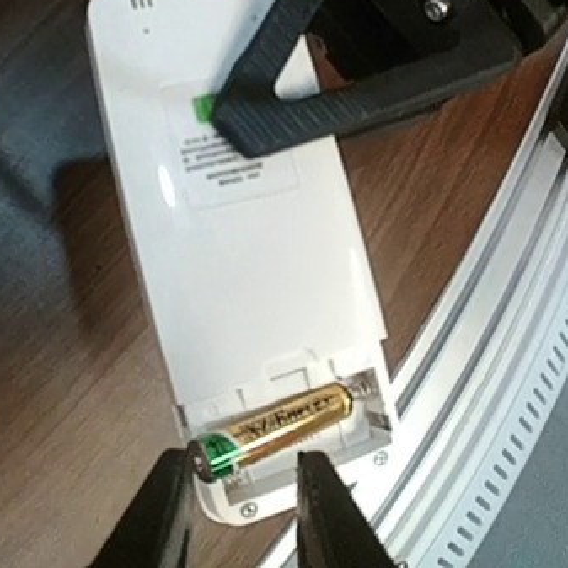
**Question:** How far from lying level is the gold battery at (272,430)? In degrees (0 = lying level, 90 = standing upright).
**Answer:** 3 deg

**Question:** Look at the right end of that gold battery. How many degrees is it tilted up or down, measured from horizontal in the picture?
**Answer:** up by 23 deg

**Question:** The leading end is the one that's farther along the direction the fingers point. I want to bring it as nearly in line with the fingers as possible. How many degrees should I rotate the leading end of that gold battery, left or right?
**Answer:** turn it left by 64 deg

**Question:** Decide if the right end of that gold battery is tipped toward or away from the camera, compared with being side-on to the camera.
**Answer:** away

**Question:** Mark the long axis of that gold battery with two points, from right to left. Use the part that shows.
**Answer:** (351,394) and (191,463)

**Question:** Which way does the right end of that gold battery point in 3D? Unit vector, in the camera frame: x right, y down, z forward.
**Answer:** [0.87, -0.31, 0.39]

